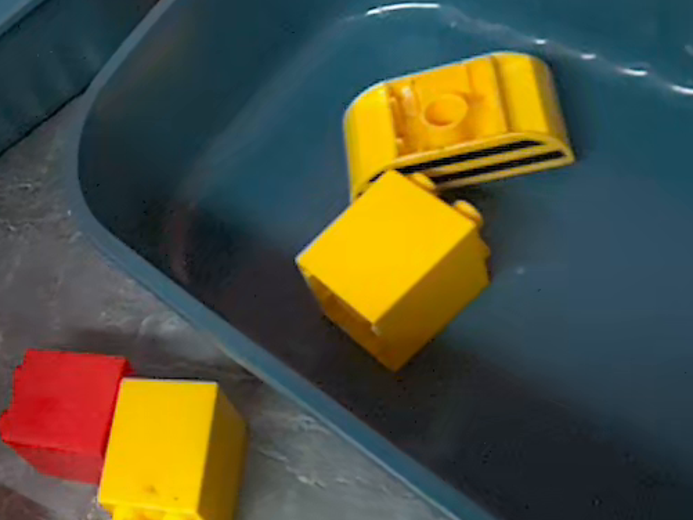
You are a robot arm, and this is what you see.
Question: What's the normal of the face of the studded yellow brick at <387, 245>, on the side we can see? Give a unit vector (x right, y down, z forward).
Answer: (-0.22, -0.50, -0.84)

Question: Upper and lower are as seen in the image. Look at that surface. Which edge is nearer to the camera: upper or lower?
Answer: lower

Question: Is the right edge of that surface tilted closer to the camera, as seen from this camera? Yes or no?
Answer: yes

